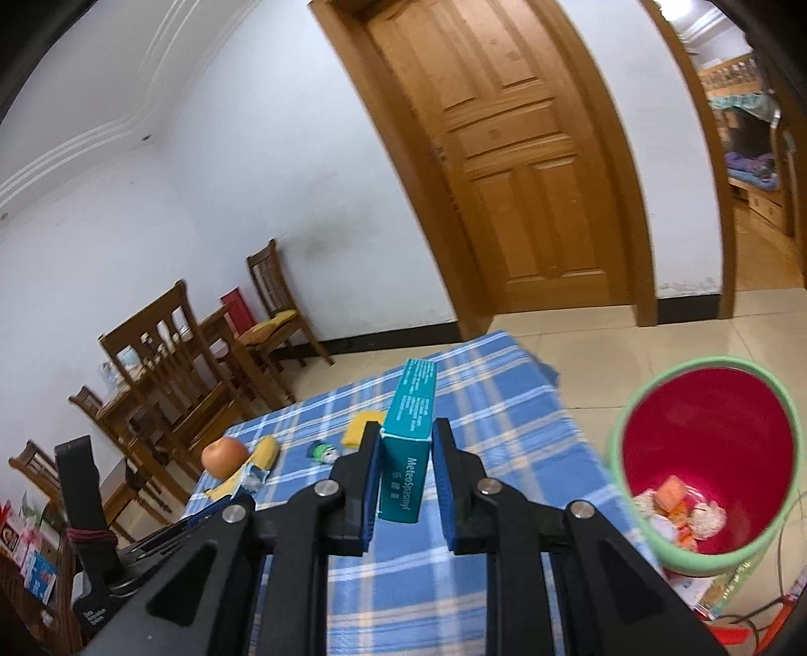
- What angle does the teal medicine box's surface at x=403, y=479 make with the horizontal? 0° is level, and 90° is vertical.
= 75°
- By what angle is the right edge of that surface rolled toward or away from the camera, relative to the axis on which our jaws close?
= 2° toward
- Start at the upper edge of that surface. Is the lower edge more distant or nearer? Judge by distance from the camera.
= more distant
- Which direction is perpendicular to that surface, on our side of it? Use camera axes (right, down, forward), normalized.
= x=-0.03, y=0.13, z=-0.99
